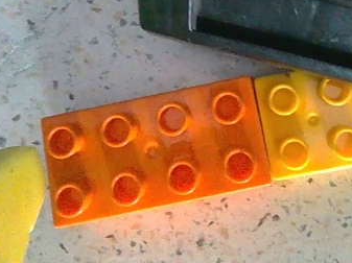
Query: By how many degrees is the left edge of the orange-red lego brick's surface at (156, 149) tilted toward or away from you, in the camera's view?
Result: 13° away from me
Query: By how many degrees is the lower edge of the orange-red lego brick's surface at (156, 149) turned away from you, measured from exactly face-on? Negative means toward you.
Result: 7
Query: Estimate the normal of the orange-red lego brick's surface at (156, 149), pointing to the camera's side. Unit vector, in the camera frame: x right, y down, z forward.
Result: (-0.18, 0.09, -0.98)
